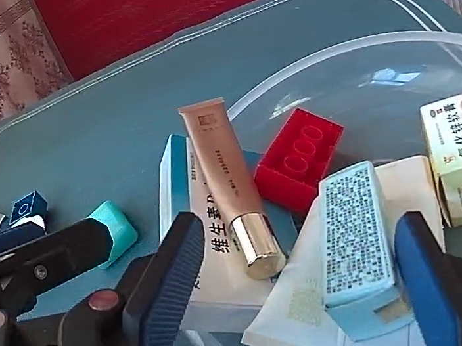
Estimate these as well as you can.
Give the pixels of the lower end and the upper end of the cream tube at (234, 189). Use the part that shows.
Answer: (272, 276) and (199, 100)
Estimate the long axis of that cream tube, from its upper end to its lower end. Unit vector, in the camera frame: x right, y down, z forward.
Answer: (0.26, 0.64, -0.72)
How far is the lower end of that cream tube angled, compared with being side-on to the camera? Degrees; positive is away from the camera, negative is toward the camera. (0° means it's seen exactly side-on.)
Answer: -47
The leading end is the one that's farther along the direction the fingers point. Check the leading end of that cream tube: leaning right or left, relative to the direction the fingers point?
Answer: Left.
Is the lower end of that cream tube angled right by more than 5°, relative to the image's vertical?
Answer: Yes.
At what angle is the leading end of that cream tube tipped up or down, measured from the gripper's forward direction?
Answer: Up by 20°.
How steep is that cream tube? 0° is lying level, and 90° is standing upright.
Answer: 6°.
